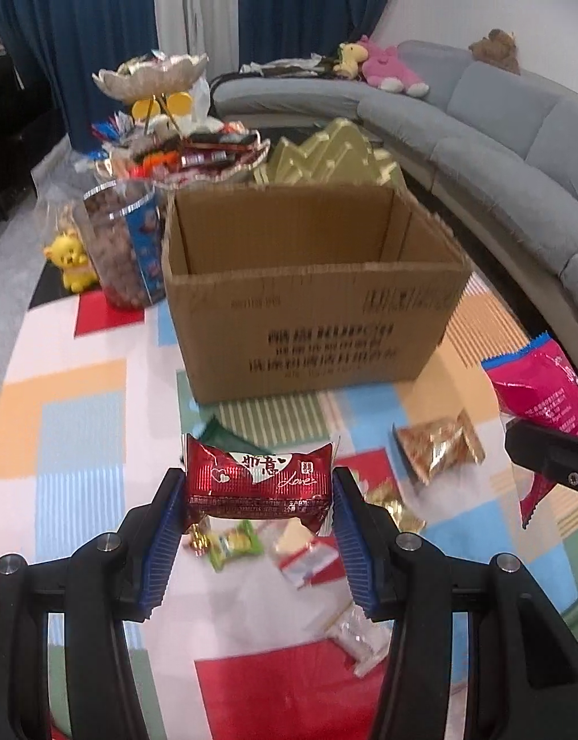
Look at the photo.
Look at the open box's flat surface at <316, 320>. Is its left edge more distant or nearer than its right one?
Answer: Nearer
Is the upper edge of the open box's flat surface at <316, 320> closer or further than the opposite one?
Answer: Closer
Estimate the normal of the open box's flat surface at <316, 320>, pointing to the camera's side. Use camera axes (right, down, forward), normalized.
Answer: (0.17, 0.82, -0.55)
